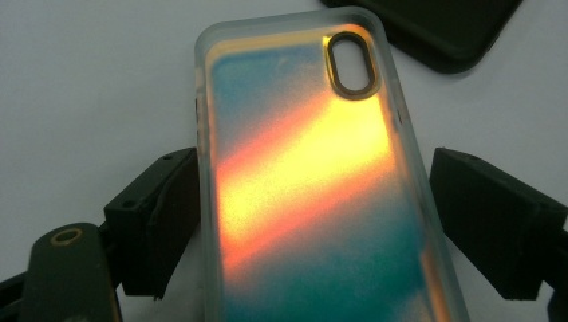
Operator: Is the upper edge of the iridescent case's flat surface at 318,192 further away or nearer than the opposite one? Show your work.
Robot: Normal (right, down, forward): (-0.06, -0.29, -0.95)
Result: further away
